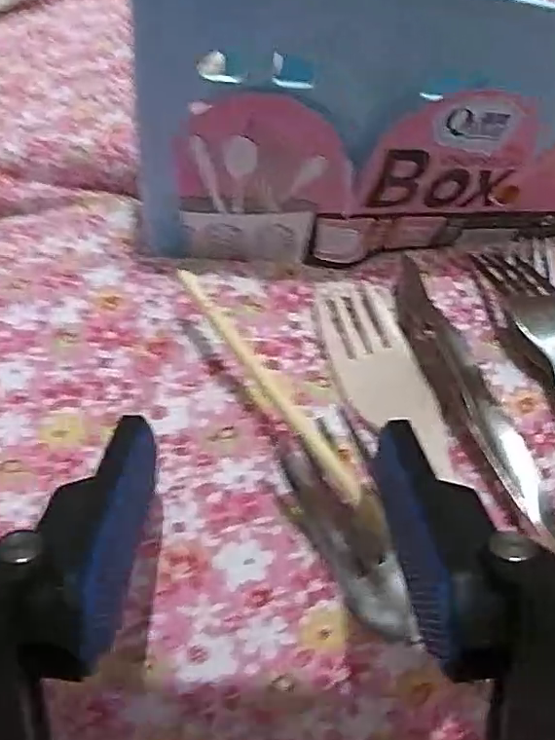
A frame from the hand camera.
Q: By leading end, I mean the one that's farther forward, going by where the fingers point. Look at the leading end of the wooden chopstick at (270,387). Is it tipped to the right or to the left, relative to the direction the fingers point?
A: left
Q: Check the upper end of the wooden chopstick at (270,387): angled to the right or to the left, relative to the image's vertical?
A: left
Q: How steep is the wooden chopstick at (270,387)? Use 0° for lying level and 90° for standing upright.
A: 2°
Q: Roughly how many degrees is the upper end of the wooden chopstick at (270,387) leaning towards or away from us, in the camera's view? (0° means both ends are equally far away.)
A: away by 28°
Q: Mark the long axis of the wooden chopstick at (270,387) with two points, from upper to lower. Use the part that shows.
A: (178,270) and (363,503)
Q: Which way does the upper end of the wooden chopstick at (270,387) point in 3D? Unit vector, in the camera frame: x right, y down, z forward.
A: (-0.56, -0.69, 0.45)
